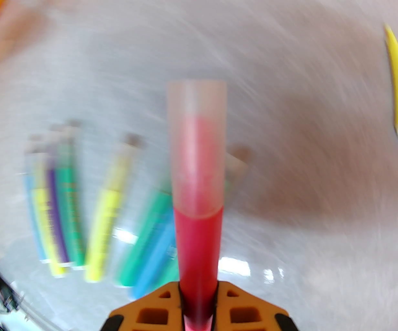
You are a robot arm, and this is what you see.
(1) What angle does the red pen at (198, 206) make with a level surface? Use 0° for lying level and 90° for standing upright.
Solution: 16 degrees
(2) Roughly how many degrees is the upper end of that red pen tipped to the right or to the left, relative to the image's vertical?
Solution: left by 1 degree
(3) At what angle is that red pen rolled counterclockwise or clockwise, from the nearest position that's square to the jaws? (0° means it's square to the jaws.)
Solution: CCW by 1 degree
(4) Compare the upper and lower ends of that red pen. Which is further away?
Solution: lower
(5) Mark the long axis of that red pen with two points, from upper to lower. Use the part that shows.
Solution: (196, 80) and (199, 330)
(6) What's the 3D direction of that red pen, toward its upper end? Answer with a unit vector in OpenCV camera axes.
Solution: x=-0.01, y=-0.95, z=-0.32
